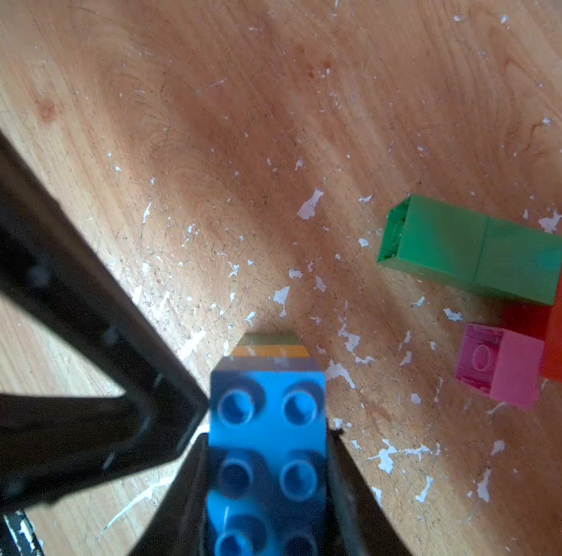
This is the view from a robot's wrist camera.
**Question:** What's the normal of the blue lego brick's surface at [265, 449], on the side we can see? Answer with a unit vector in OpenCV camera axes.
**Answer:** x=0.04, y=-0.10, z=-0.99

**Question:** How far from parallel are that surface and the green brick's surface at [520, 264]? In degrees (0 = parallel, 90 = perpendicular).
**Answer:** 4°

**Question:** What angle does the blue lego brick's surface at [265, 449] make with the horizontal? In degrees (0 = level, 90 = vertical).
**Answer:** 3°

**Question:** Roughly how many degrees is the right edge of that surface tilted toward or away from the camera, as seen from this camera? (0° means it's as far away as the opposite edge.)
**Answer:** 0°

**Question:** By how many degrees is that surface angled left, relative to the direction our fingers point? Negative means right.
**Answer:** 0

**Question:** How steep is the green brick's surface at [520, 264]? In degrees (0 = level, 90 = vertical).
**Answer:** 1°

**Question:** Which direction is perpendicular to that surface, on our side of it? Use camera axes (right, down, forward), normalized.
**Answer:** x=0.01, y=-0.04, z=-1.00

